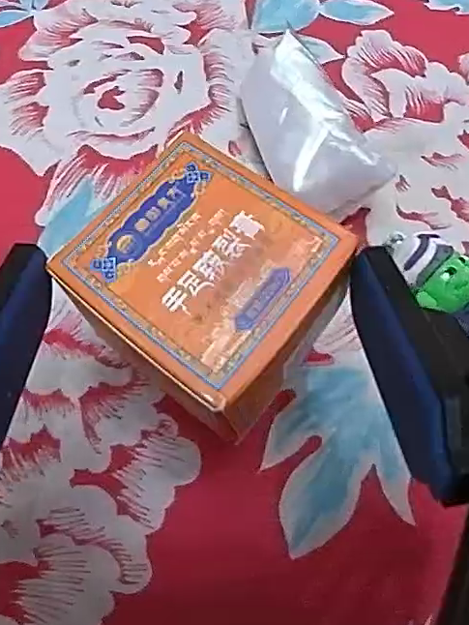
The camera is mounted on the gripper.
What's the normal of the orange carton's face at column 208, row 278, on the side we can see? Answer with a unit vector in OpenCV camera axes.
(-0.02, -0.34, -0.94)
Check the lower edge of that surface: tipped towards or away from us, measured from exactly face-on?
towards
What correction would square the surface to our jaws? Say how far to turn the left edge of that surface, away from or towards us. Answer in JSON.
{"turn": "towards", "degrees": 4}
